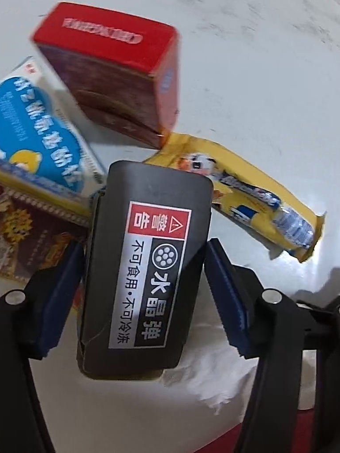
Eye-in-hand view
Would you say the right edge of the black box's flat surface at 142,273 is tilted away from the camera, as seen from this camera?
Yes
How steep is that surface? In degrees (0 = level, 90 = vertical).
24°
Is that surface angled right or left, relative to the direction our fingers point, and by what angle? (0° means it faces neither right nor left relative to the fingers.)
Right by 16°
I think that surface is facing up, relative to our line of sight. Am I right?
No
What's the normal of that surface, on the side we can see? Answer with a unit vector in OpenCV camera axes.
(0.37, 0.17, -0.92)
